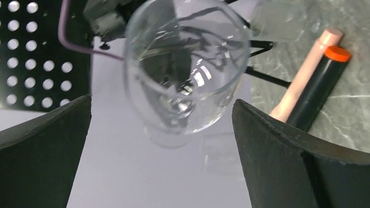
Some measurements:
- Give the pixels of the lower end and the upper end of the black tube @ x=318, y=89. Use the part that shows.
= x=295, y=128 and x=343, y=48
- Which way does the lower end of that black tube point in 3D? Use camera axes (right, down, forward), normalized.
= [-0.16, 0.75, 0.65]
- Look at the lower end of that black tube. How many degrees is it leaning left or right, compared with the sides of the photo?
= 31 deg left
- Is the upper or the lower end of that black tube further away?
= Lower
